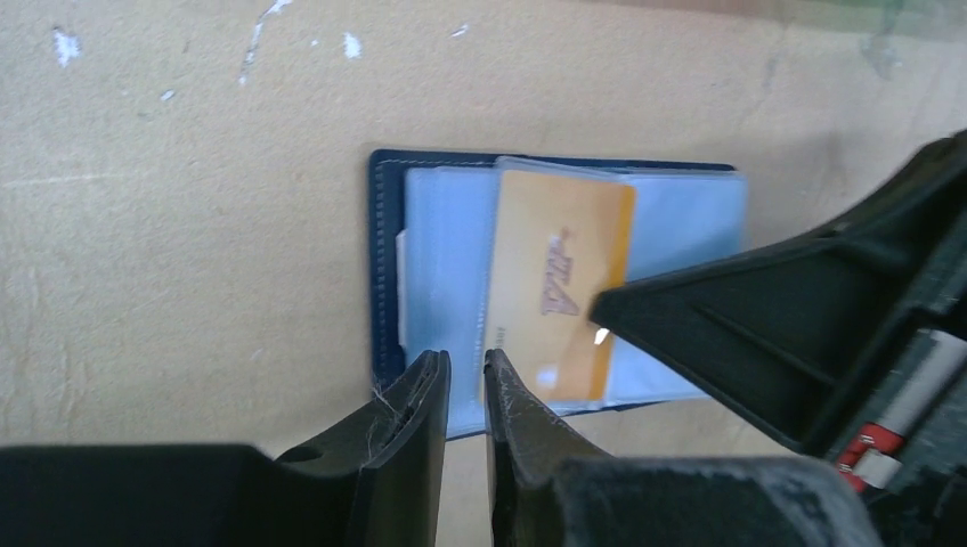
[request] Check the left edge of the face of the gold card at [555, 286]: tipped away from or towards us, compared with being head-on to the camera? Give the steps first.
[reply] Normal (right, down, forward): [0.31, 0.19, -0.93]
Result: Towards
